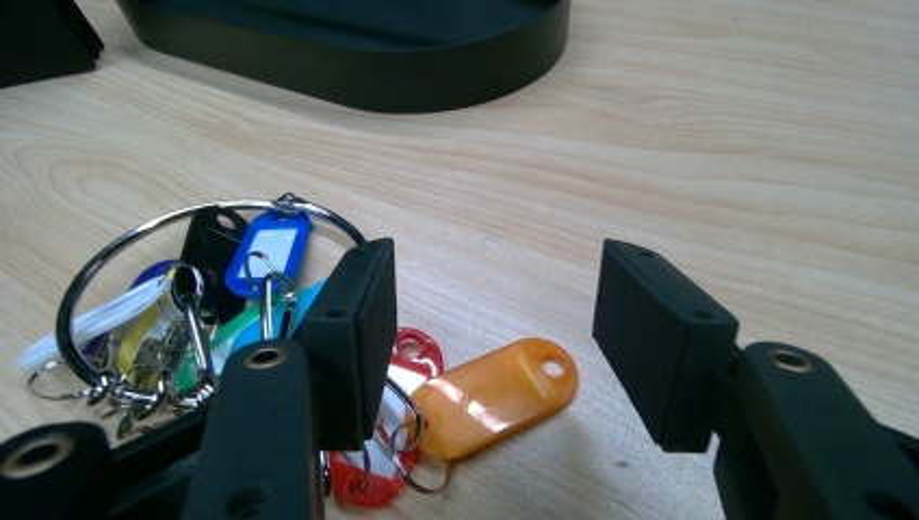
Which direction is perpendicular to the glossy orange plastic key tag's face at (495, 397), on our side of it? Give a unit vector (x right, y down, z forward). x=0.03, y=-0.63, z=-0.78
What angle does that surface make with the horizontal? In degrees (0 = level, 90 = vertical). 6°
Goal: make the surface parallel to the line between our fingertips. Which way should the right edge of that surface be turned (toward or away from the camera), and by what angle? Turn it 1° toward the camera
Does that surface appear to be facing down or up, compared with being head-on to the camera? Up
